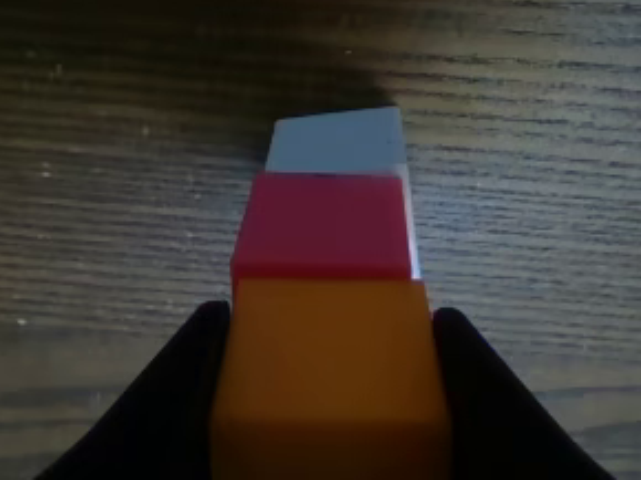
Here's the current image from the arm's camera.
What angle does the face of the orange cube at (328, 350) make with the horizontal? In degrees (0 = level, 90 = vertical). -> 88 degrees
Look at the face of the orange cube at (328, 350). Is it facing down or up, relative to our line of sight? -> up
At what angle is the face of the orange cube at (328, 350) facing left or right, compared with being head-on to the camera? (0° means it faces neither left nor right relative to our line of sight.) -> right by 1 degree
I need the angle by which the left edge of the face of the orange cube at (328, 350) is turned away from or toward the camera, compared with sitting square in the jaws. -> toward by 1 degree
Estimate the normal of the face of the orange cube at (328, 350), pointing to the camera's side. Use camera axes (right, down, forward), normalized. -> x=0.01, y=-0.83, z=-0.56
